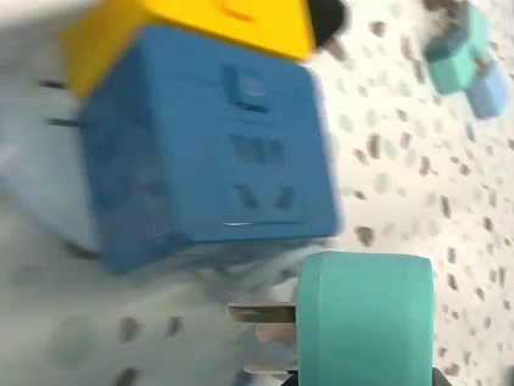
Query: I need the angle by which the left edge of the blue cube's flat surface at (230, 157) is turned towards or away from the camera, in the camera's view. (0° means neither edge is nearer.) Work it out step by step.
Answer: Normal (right, down, forward): (0.54, -0.26, -0.80)
Result: 32 deg towards the camera.
